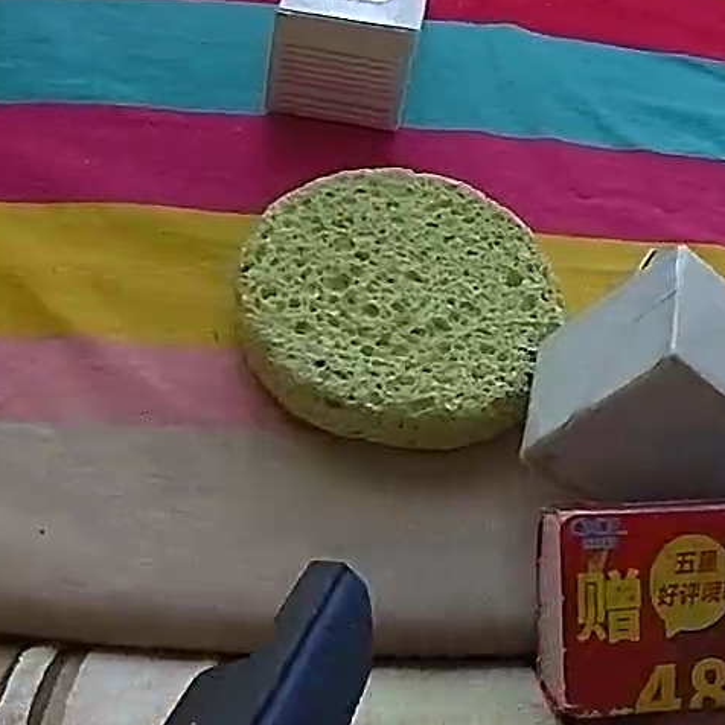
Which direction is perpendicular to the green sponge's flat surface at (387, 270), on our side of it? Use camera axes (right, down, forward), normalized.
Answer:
[0.12, -0.61, -0.78]
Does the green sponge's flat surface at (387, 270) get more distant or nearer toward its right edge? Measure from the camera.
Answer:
More distant.
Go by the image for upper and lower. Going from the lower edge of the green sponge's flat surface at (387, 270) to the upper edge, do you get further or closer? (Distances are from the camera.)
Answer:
Further.
